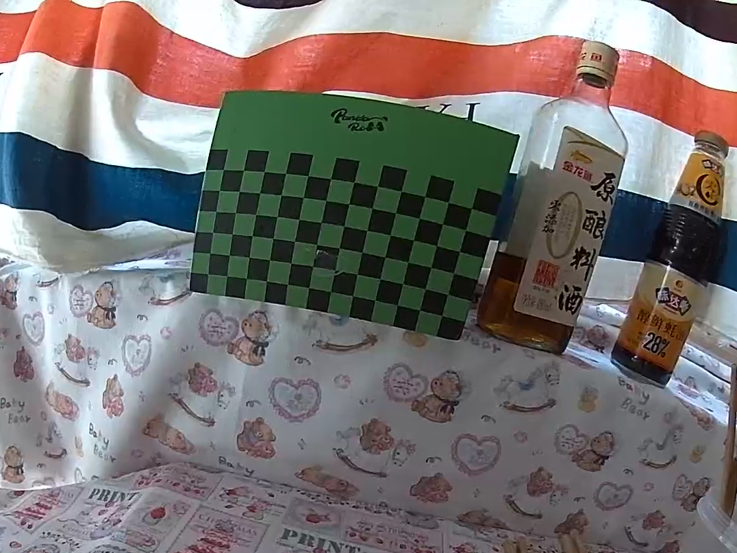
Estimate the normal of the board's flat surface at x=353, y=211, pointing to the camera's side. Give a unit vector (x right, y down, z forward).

(-0.10, 0.14, -0.99)

